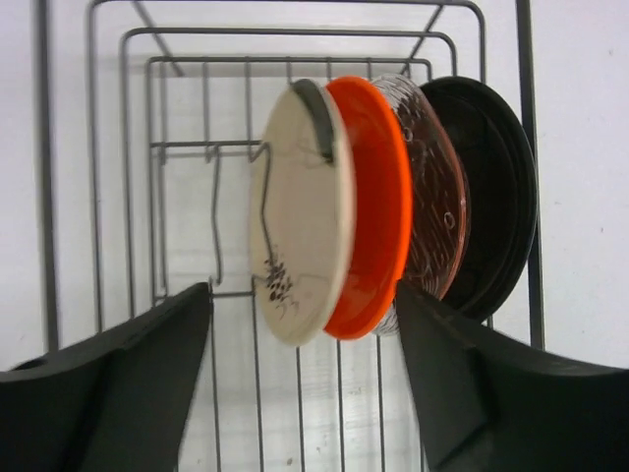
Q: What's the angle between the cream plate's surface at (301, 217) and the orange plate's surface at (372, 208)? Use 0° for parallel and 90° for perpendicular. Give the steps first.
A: Normal (right, down, forward): (-0.85, -0.01, -0.52)
Other normal: (-0.87, -0.01, -0.49)
Result: 2°.
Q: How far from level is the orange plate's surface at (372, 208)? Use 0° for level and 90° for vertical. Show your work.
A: Normal (right, down, forward): (-0.87, -0.01, -0.49)
Up: (0.08, -0.01, -1.00)
Result: 65°.
